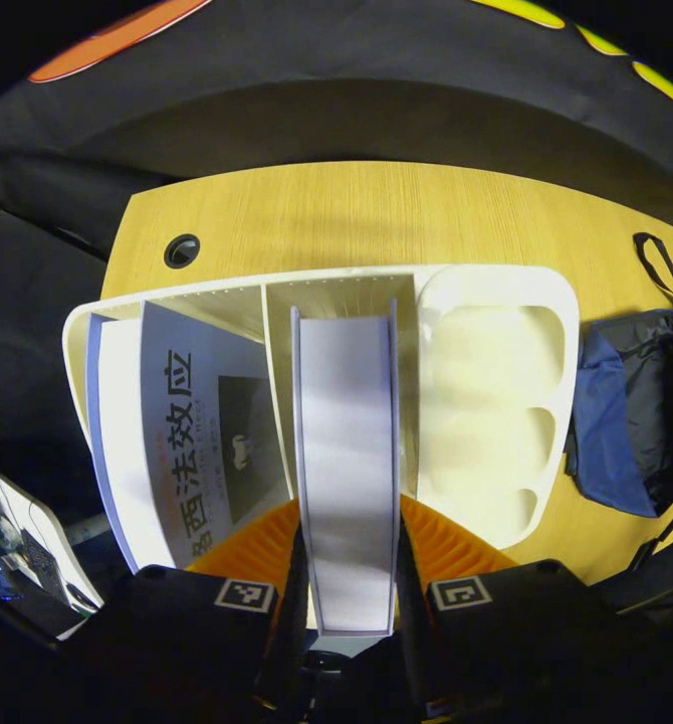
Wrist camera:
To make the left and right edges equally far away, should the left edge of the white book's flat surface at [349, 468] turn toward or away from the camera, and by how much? Turn it 1° toward the camera.
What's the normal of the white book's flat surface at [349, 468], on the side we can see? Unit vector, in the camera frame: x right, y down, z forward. [-0.05, -0.11, -0.99]
